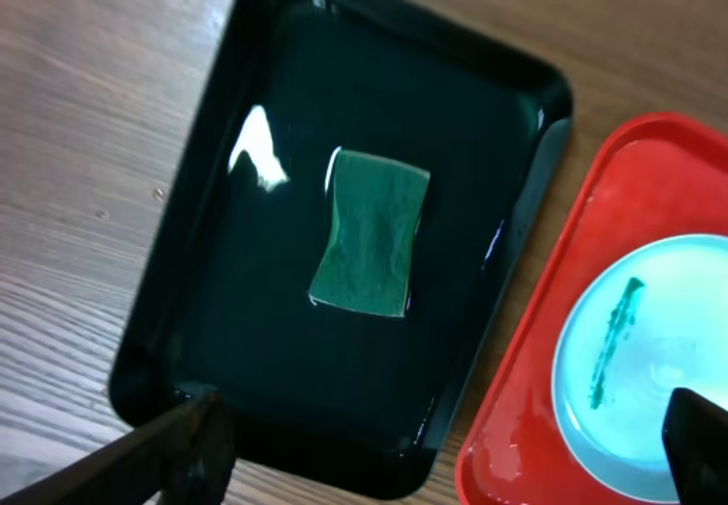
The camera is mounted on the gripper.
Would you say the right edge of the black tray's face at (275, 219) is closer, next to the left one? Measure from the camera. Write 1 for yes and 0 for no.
1
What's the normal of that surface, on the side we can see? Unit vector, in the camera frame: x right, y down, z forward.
(-0.08, 0.11, -0.99)
